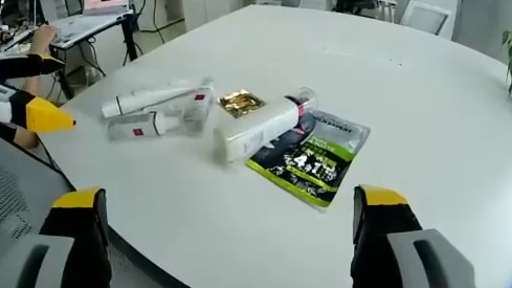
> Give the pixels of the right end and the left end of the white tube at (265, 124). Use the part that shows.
(314, 93) and (215, 153)
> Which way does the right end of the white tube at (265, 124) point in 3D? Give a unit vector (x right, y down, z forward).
(0.77, -0.48, 0.42)
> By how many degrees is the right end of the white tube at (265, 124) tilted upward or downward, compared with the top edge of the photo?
Up by 31°.
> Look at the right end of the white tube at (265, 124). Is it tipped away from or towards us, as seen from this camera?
Away.
